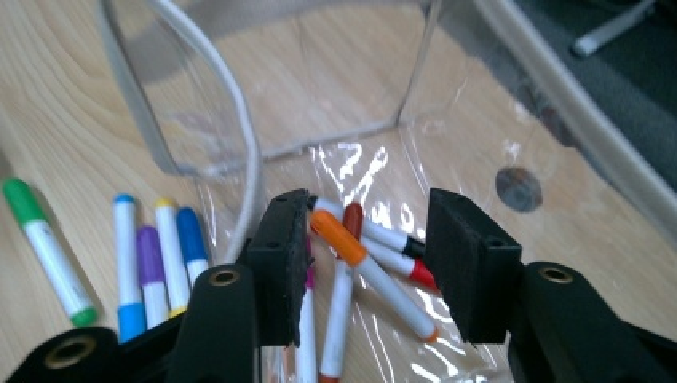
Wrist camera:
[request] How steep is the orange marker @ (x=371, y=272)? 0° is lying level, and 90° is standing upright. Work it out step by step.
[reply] Ends: upper (x=313, y=212); lower (x=436, y=337)
Axis, lower to upper (right, down, forward): (-0.69, -0.72, -0.09)
Up: (0.12, -0.39, -0.91)
Result: 17 deg
